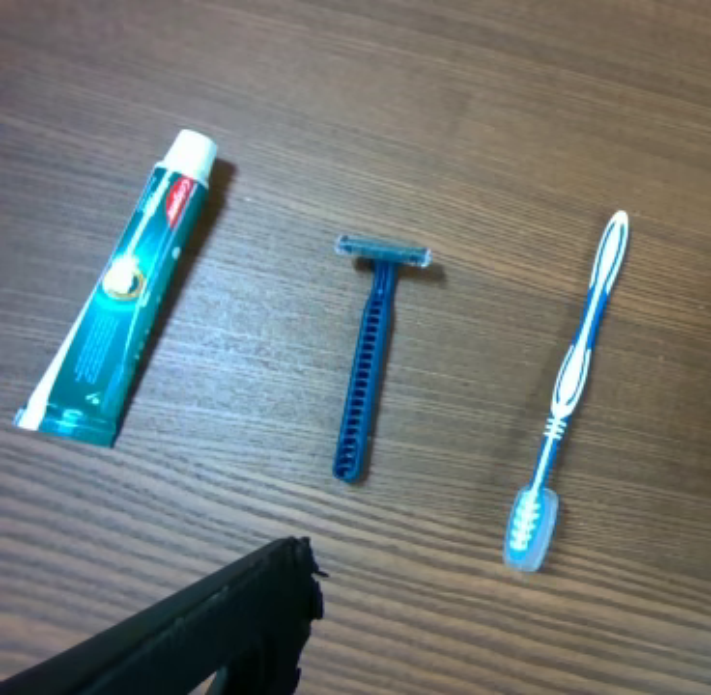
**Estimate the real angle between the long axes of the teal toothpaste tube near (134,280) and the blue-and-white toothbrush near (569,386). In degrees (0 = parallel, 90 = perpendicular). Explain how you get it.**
Ends: upper (199,133); lower (64,437)
Axis, lower to upper (right, down, forward): (0.32, -0.95, 0.08)
Other ends: upper (622,211); lower (514,568)
Other axis, lower to upper: (0.38, -0.88, 0.28)
Result: 13 degrees

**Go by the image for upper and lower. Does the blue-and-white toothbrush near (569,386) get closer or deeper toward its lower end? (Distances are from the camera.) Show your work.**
Ends: lower (514,568); upper (622,211)
Axis, upper to lower (right, down, forward): (-0.38, 0.88, -0.28)
Result: Closer

